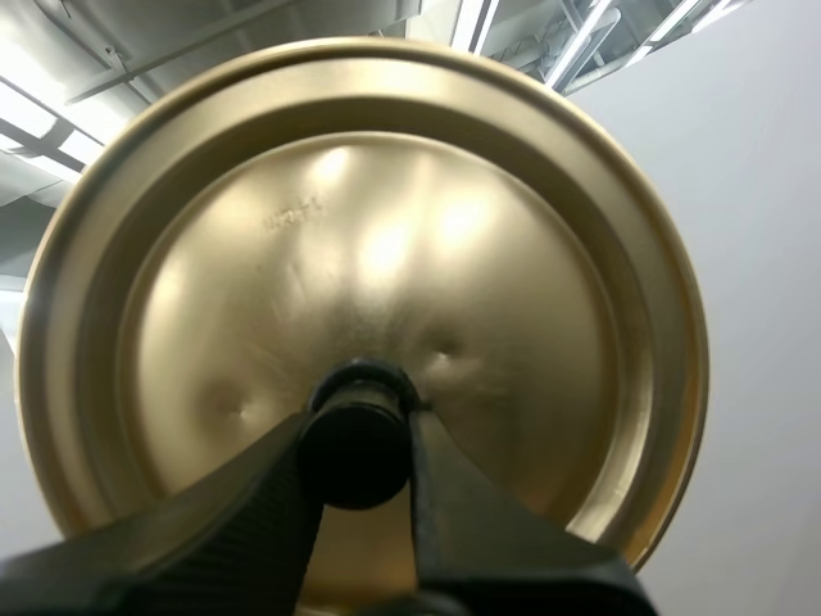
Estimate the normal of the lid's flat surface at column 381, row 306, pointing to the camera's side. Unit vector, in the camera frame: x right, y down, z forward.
[0.00, 0.05, -1.00]

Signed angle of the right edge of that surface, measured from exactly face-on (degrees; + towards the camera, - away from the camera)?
3

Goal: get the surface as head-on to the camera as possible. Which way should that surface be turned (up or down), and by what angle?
Turn it 3° up.

